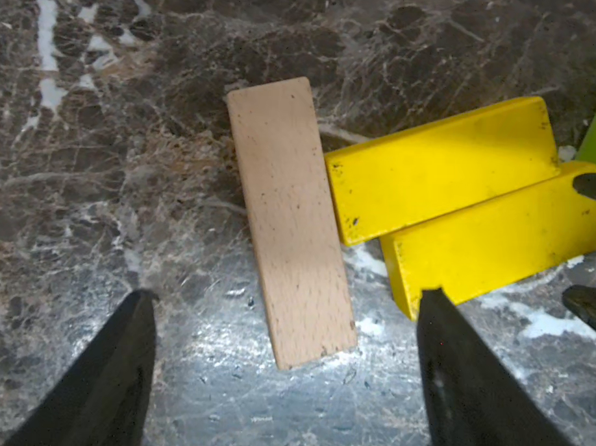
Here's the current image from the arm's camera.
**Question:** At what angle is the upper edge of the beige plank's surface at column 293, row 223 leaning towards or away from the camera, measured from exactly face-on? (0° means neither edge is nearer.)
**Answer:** 14° towards

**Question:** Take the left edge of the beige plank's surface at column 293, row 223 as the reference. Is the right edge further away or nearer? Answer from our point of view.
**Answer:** further away

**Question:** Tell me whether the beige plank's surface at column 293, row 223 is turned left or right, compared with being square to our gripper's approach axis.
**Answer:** right

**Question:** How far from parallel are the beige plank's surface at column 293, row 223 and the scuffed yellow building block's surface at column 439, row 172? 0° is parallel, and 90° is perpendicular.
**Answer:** 0°

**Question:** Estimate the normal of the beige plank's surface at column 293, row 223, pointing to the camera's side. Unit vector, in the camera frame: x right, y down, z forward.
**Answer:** x=0.20, y=0.24, z=-0.95

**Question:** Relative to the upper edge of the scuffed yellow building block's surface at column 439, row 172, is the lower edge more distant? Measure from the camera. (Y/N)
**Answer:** Y

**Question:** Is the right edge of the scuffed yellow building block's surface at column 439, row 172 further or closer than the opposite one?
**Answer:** further

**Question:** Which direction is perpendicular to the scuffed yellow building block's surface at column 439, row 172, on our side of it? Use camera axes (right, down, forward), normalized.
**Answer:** x=0.20, y=0.24, z=-0.95

